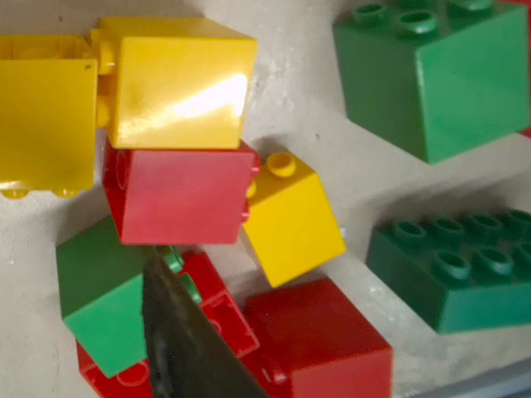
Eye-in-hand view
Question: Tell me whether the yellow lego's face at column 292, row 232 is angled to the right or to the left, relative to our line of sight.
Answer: To the right.

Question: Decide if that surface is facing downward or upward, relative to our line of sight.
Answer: Downward.

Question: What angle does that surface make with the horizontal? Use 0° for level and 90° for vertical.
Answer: 1°.

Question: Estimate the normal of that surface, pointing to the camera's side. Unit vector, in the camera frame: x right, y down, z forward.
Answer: x=0.46, y=0.54, z=-0.70

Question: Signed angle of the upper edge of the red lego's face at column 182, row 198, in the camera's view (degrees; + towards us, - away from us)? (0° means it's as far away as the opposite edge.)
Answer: 37

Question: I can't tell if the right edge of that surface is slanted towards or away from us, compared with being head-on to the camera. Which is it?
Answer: Away from us.

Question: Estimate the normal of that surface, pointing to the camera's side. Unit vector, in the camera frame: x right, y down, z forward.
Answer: x=0.47, y=0.55, z=-0.69

